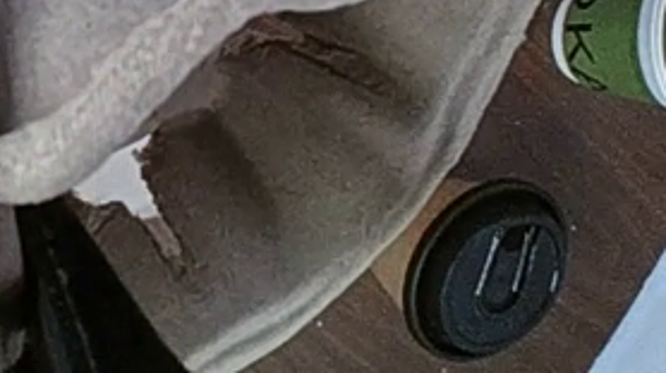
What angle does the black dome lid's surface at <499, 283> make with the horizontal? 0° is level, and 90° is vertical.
3 degrees

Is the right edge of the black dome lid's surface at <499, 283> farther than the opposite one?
yes

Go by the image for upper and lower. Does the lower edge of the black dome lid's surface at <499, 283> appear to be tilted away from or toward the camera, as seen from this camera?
away

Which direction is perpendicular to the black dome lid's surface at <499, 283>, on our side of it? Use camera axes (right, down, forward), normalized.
x=0.33, y=0.25, z=-0.91

